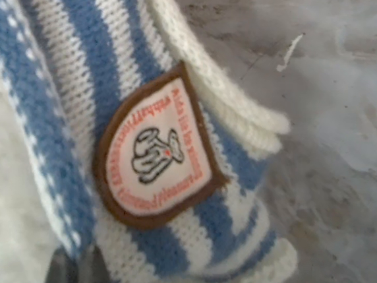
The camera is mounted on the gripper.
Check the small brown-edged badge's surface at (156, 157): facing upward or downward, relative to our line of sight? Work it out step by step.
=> Normal (right, down, forward): [0.59, 0.18, -0.79]
Result: Down.
